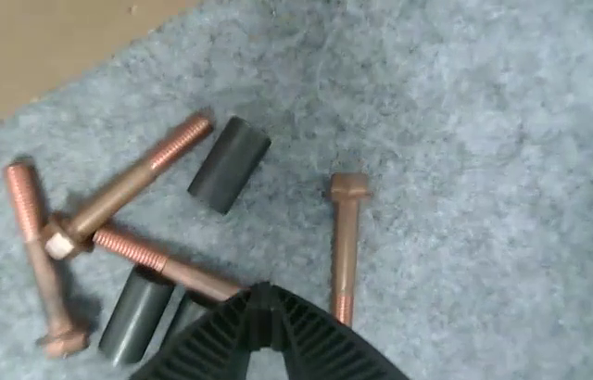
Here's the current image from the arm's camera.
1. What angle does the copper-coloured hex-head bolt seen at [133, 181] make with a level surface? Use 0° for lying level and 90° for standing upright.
6°
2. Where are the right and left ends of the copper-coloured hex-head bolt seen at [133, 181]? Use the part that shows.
[209, 116] and [48, 253]
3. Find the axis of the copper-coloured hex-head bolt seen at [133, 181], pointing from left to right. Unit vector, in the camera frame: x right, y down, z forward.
[0.73, -0.66, 0.16]
